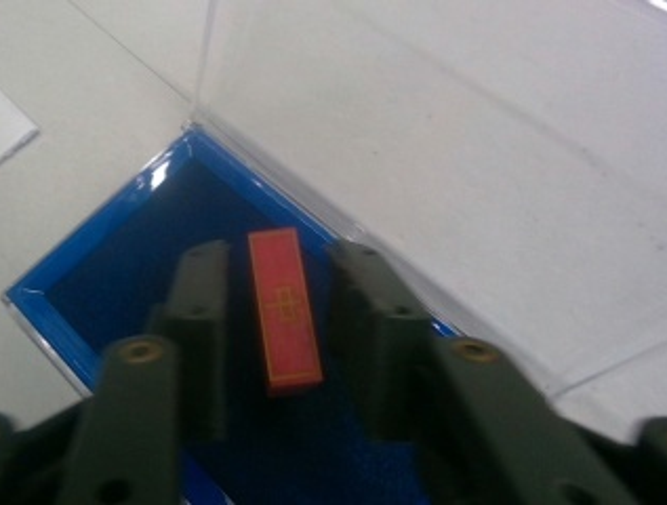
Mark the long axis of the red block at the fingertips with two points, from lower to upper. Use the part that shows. (298, 392) and (270, 230)
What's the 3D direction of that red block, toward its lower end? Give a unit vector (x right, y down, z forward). (0.20, 0.87, -0.44)
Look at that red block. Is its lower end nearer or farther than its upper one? nearer
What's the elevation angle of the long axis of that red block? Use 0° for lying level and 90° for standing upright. 7°
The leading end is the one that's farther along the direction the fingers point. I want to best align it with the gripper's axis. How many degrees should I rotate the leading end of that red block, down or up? turn it 43° down
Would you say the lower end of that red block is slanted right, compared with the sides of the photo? yes
